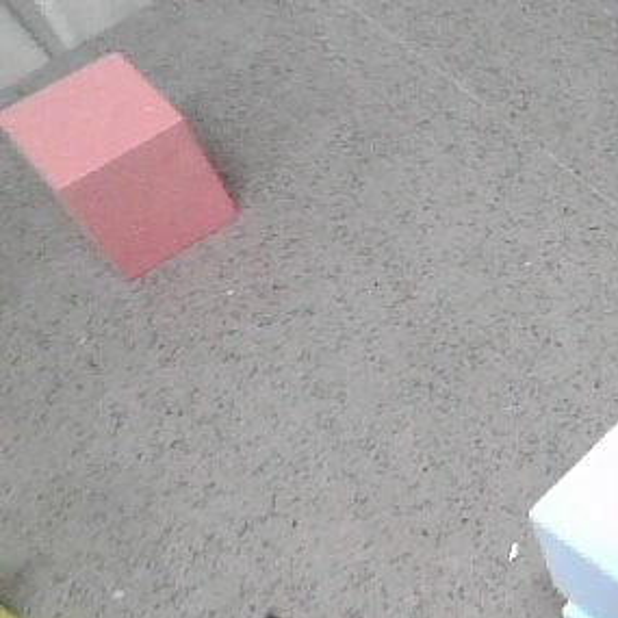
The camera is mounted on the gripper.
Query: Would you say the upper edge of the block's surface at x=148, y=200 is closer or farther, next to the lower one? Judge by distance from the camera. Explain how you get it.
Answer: Normal (right, down, forward): x=0.48, y=0.60, z=-0.64
Result: Closer
